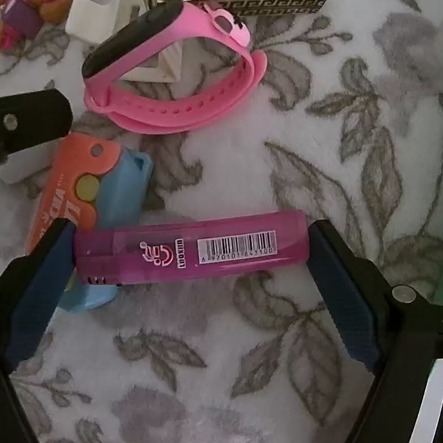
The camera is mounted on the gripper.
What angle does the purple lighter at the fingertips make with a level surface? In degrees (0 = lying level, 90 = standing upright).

14 degrees.

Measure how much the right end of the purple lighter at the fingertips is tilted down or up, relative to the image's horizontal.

6 degrees up.

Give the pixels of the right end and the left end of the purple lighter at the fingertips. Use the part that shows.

[310, 234] and [74, 259]

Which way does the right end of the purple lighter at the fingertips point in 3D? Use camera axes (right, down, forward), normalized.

(0.99, -0.12, 0.06)

